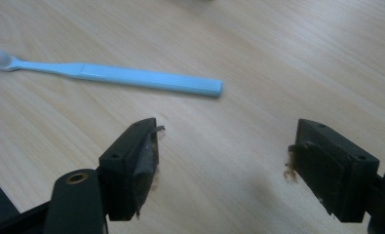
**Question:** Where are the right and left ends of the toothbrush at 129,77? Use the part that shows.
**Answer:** 222,88 and 0,62

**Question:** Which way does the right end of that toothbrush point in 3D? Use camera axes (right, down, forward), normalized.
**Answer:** [0.98, 0.13, -0.13]

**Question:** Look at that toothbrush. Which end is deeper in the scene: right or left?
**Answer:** Left.

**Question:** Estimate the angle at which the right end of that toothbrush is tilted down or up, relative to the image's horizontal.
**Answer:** Down by 7 degrees.

